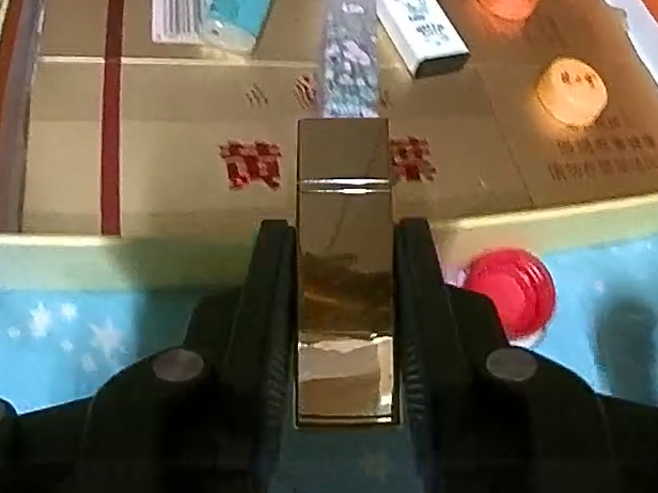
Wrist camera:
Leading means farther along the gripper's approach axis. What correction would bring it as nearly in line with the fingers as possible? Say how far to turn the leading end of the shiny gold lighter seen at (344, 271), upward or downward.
turn it down by 49 deg
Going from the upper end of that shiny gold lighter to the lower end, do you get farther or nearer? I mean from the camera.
nearer
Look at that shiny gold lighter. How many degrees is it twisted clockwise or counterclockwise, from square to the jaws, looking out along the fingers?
CCW by 3 deg
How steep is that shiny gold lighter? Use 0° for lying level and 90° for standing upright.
18 deg
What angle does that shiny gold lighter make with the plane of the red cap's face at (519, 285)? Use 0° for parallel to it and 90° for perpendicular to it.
8 deg
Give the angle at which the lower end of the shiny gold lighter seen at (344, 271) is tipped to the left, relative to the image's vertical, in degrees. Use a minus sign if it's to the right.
-2
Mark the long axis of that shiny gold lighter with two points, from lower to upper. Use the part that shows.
(350, 426) and (339, 115)
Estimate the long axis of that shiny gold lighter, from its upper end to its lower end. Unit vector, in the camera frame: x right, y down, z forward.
x=0.03, y=0.98, z=-0.19
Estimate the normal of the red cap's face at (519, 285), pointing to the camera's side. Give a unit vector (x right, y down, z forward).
x=0.19, y=-0.04, z=-0.98
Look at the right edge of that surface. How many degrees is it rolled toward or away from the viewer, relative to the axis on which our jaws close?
away by 11 deg
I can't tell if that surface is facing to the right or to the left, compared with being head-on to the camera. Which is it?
right
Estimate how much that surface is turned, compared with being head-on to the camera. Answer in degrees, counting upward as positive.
0
